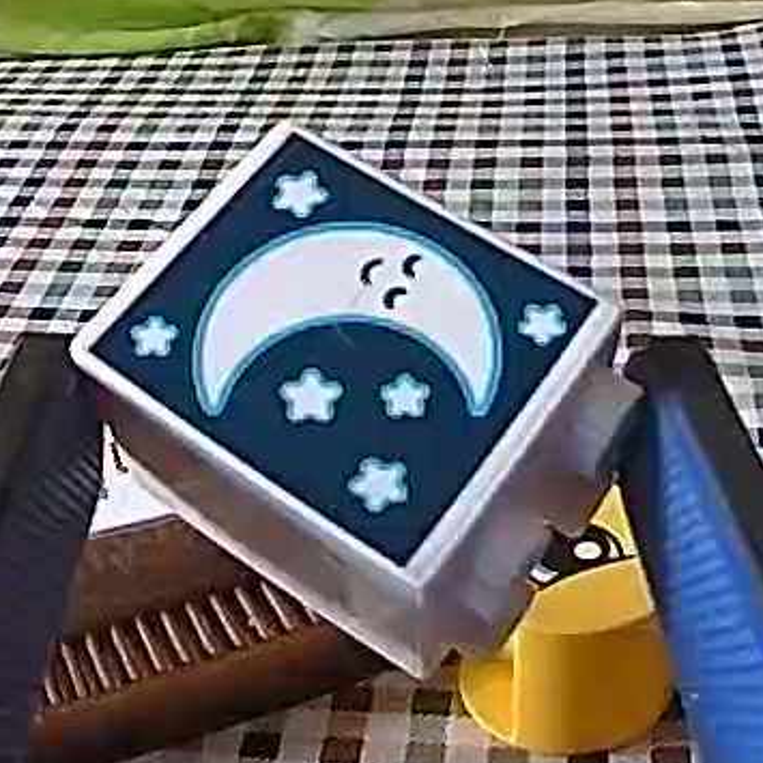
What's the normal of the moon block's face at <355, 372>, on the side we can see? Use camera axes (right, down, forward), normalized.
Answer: x=-0.03, y=-0.44, z=-0.90
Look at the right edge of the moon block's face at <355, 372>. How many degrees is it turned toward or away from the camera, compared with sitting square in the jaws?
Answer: 3 degrees toward the camera
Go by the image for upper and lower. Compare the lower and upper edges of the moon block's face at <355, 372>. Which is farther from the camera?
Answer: the upper edge
